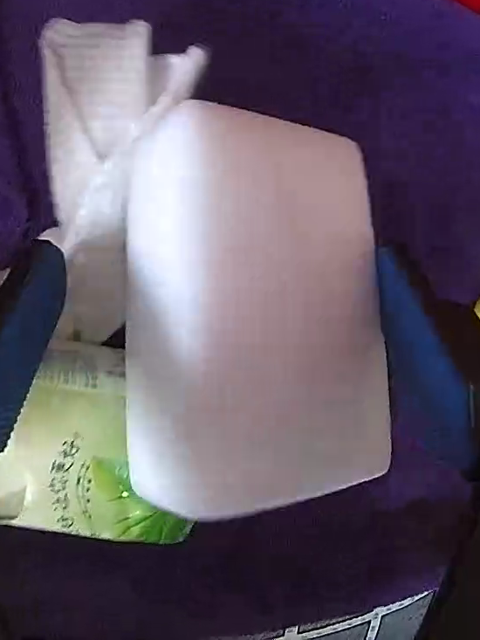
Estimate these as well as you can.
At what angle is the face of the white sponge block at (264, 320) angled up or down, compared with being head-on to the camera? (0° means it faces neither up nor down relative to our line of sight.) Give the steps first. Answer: Normal (right, down, forward): [0.46, 0.01, -0.89]
Result: 0 deg
